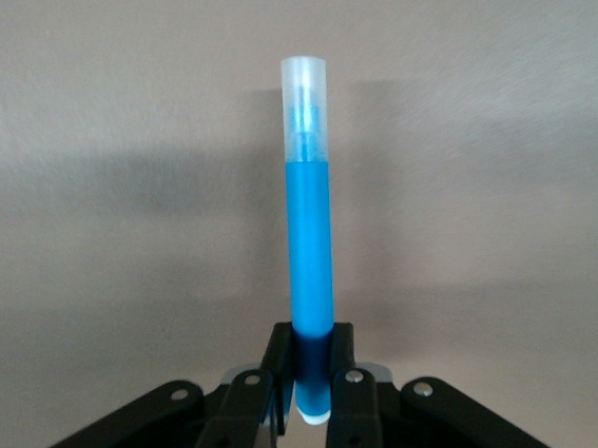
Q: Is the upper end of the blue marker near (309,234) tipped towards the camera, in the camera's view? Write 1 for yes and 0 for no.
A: 1
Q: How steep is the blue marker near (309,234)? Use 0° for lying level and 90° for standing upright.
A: 4 deg
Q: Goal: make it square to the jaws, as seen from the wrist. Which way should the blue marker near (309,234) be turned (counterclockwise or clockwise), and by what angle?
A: turn it clockwise by 1 deg
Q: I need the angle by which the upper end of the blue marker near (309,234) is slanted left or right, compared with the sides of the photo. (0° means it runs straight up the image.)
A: left by 2 deg
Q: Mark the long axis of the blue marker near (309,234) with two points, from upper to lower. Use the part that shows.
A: (304,57) and (314,424)
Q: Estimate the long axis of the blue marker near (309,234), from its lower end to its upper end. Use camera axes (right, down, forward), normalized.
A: x=-0.03, y=-0.99, z=-0.12
